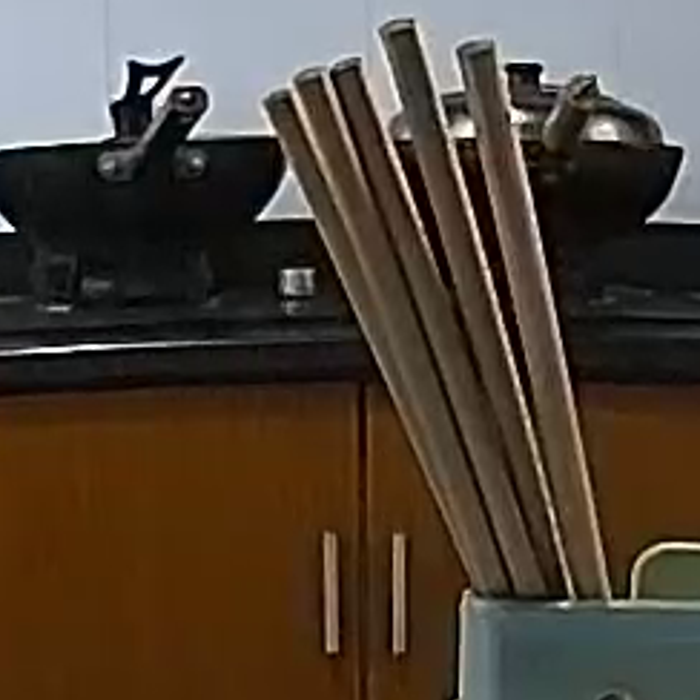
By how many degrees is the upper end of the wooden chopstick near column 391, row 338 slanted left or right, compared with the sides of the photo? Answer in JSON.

{"direction": "left", "degrees": 23}

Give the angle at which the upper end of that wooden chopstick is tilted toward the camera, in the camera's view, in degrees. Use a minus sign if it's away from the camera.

20

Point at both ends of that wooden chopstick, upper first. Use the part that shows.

column 282, row 84 and column 497, row 596

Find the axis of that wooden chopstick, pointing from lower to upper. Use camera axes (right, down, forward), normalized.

x=-0.37, y=-0.87, z=-0.33

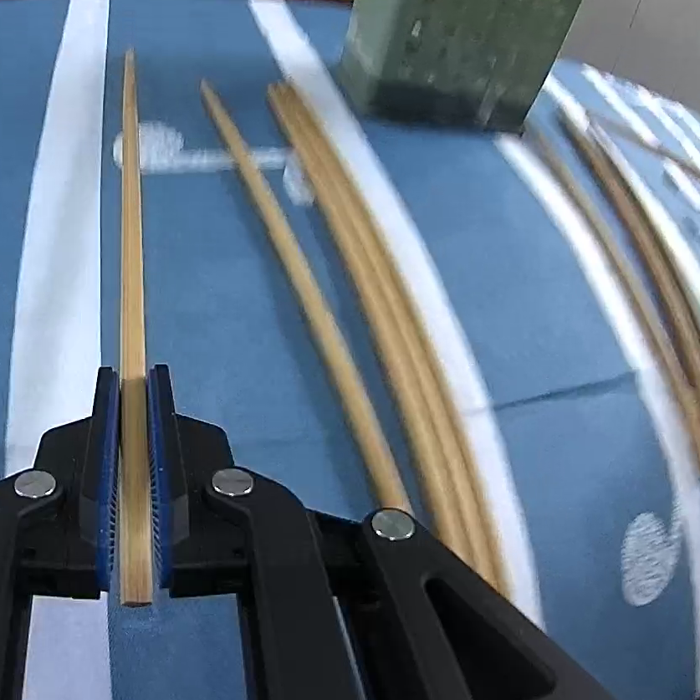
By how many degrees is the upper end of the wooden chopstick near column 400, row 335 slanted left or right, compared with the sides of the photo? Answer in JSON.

{"direction": "left", "degrees": 22}

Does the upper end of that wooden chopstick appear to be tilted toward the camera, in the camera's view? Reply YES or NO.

NO

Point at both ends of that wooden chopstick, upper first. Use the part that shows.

column 275, row 83 and column 482, row 598

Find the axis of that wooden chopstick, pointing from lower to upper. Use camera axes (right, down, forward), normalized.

x=-0.32, y=-0.85, z=0.42

